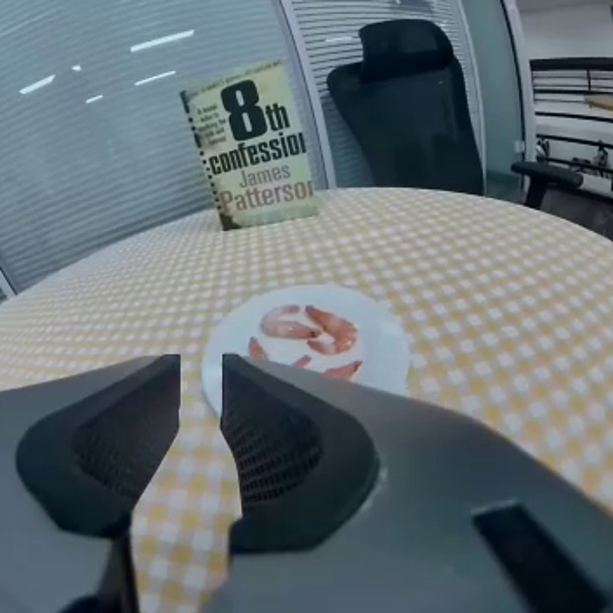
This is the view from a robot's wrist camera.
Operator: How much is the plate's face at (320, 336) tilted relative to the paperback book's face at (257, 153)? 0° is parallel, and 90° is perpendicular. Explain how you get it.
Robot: Normal (right, down, forward): (-0.10, -0.72, -0.68)
Other normal: (-0.01, 0.64, -0.77)
Result: 86 degrees
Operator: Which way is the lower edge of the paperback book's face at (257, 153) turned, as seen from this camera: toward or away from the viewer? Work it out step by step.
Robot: Normal (right, down, forward): (-0.01, 0.64, -0.77)
Result: away from the viewer
